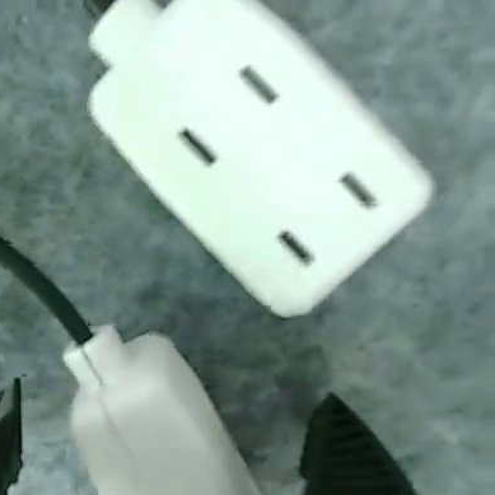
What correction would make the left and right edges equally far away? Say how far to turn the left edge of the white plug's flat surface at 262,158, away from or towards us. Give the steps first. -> Normal (right, down, forward): [0.14, 0.11, -0.98]
Result: turn it away from us by 9°
